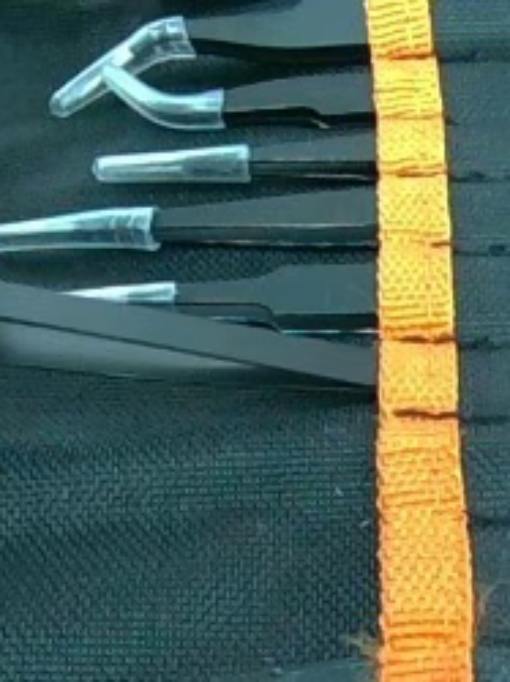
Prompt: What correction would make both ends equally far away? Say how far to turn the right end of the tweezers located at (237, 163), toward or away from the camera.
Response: Turn it 11° away from the camera.

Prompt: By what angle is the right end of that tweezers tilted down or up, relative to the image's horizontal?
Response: 3° up.

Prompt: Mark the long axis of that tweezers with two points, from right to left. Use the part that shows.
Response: (376, 156) and (93, 170)

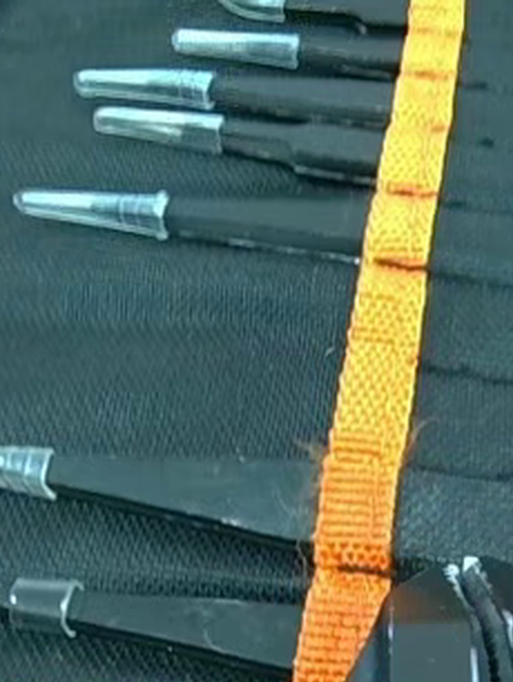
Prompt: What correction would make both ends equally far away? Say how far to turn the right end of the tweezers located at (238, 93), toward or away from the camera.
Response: Turn it 16° away from the camera.

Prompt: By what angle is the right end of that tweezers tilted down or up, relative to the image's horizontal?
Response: 4° down.

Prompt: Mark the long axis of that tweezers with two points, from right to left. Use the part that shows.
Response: (392, 105) and (74, 81)

